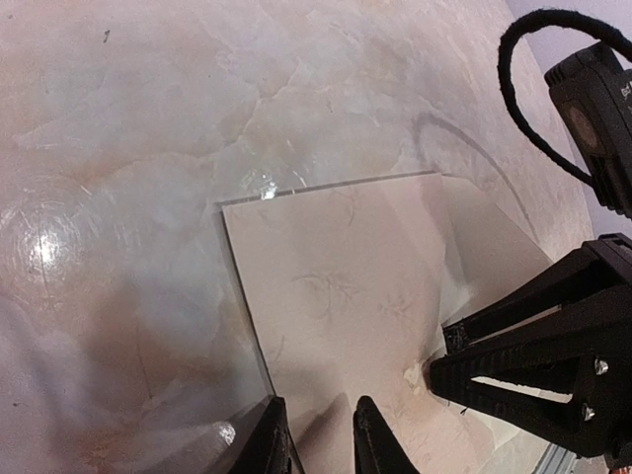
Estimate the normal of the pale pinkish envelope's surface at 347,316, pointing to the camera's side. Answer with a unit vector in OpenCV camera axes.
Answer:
x=0.54, y=-0.18, z=-0.82
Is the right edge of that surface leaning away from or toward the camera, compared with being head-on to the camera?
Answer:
away from the camera
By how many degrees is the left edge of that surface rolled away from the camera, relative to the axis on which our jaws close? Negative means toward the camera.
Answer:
-34
